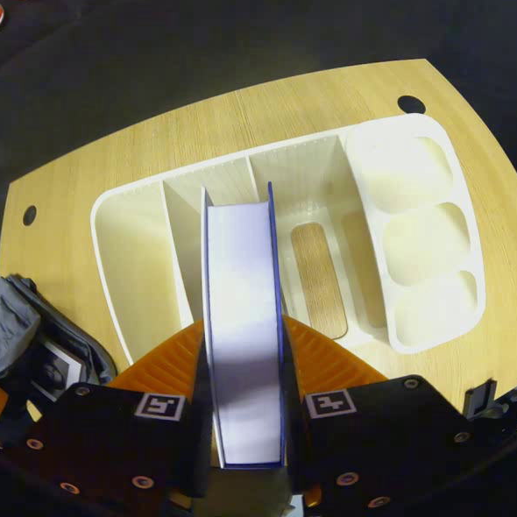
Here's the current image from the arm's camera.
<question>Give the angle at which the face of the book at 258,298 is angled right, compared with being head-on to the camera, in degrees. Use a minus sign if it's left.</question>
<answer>1</answer>
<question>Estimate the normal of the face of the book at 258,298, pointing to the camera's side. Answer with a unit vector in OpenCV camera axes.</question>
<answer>[0.02, -0.16, -0.99]</answer>
